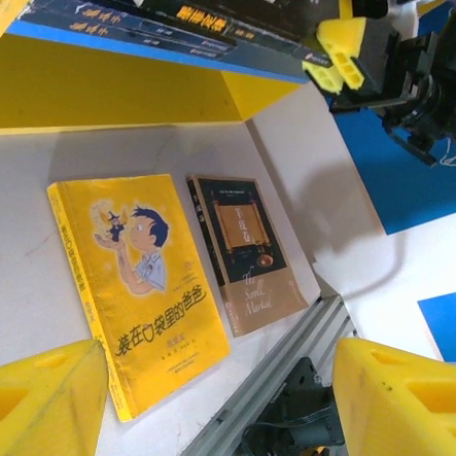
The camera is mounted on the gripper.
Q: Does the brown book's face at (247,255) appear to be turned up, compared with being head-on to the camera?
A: Yes
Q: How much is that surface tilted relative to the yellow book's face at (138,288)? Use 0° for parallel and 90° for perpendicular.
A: 1 deg
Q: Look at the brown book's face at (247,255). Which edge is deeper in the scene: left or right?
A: Right
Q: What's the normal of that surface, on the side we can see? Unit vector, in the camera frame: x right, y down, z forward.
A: [0.72, -0.34, -0.60]
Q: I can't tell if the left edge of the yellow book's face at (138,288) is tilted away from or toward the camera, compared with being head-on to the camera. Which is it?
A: Toward
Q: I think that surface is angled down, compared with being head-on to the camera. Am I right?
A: No
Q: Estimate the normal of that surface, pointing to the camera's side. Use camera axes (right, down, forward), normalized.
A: [0.73, -0.32, -0.60]
